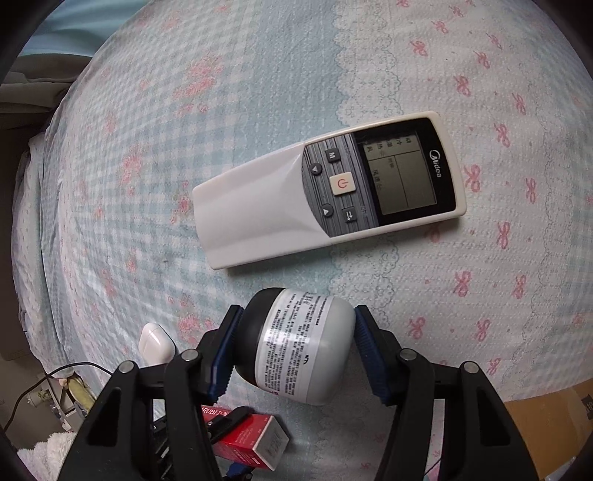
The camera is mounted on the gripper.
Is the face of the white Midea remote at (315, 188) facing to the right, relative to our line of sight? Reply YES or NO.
NO

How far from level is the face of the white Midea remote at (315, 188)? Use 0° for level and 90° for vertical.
1°.

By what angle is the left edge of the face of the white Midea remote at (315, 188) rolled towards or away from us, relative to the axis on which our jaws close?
17° away.

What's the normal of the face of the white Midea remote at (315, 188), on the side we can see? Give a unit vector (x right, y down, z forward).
[-0.30, 0.15, -0.94]

